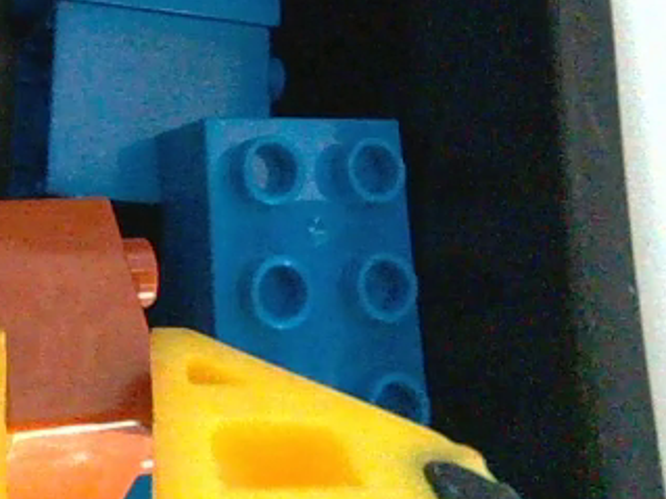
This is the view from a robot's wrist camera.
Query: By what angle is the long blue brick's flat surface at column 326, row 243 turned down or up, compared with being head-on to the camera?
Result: 3 degrees up
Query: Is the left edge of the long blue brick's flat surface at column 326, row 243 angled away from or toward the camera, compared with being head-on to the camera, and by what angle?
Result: 29 degrees toward
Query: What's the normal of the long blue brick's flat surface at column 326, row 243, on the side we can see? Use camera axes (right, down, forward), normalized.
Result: x=0.49, y=-0.03, z=-0.87
